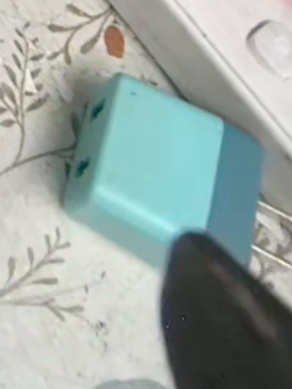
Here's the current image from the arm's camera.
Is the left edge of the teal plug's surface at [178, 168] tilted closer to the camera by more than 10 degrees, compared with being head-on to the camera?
yes

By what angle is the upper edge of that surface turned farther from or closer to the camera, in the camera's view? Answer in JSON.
{"direction": "farther", "degrees": 17}

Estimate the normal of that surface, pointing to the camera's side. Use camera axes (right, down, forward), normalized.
x=0.41, y=-0.23, z=-0.88

